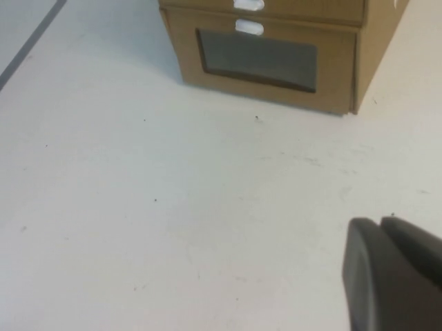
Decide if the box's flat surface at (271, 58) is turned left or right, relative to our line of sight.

Left

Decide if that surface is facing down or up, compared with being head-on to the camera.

Down

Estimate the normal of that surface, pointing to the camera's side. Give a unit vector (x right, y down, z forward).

[-0.48, 0.77, -0.42]

